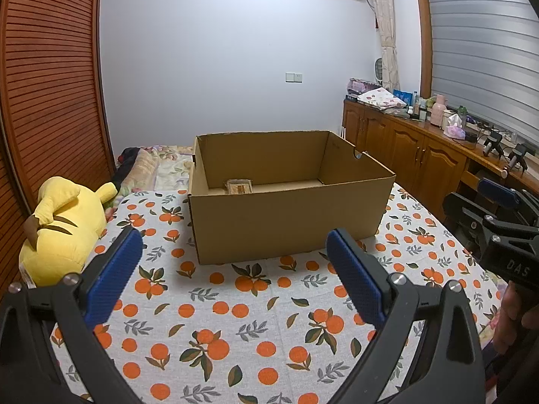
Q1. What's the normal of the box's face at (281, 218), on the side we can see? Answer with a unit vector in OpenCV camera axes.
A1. [0.25, 0.58, -0.78]

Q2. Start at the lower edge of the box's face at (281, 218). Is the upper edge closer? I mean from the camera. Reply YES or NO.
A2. YES

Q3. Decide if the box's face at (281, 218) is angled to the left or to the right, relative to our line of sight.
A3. To the right.

